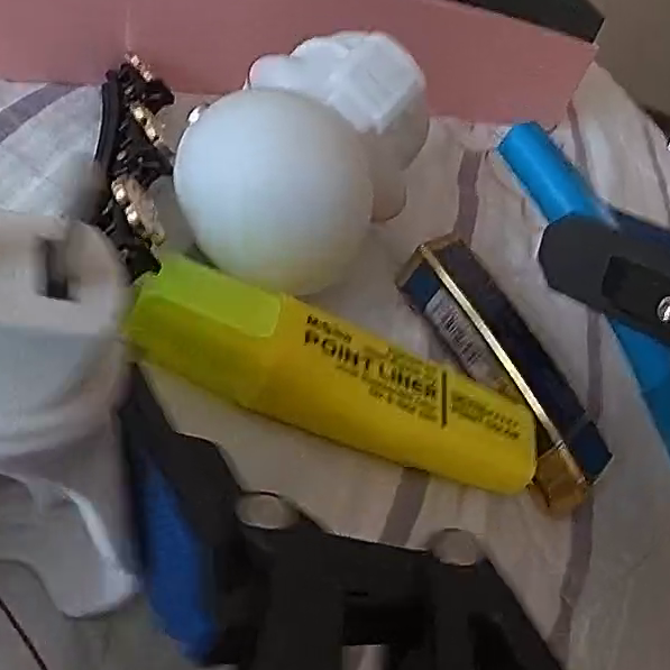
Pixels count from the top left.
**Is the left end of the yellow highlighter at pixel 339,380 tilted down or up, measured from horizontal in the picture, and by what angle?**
up by 22°

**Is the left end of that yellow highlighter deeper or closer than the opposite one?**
closer

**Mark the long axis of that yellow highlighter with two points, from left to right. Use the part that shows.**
133,295 and 538,461

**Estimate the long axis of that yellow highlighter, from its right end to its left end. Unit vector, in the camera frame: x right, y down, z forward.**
x=-0.87, y=-0.36, z=-0.33

